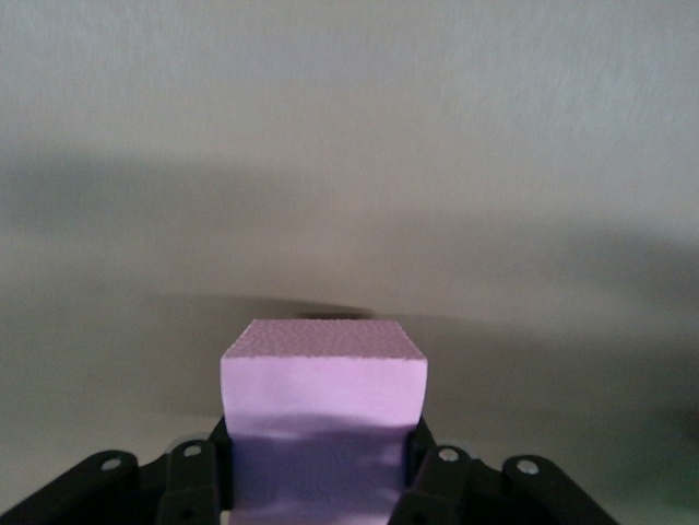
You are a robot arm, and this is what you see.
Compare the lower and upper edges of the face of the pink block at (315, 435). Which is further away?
The lower edge

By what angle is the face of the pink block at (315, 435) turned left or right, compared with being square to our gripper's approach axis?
Right by 5 degrees

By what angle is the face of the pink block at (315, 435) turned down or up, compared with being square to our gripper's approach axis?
Down by 3 degrees

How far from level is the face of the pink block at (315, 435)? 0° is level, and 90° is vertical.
12 degrees

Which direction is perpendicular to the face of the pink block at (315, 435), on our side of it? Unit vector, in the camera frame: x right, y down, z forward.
x=0.08, y=0.12, z=-0.99

